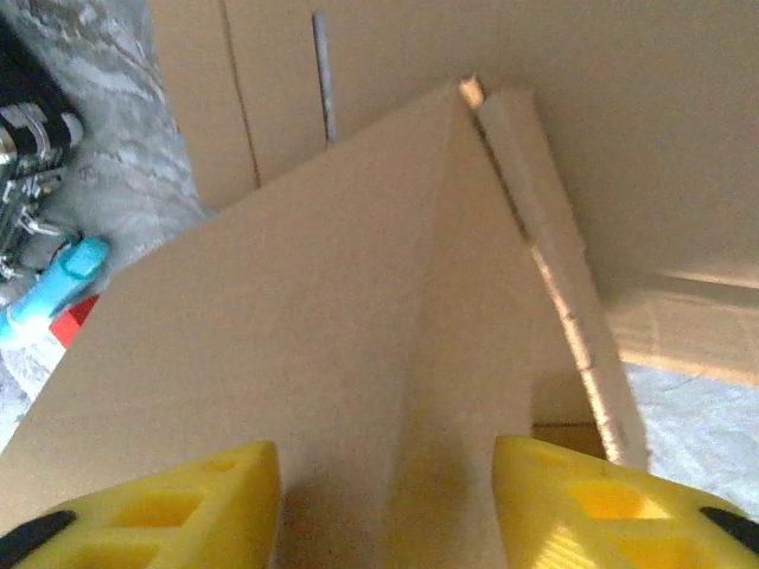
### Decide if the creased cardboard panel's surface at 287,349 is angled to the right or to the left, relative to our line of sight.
Left

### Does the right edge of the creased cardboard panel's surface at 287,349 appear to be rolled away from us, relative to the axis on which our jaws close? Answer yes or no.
No

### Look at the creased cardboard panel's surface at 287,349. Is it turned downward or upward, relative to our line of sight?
Up

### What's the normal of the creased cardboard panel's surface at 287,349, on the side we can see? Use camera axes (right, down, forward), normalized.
[-0.59, -0.54, -0.60]

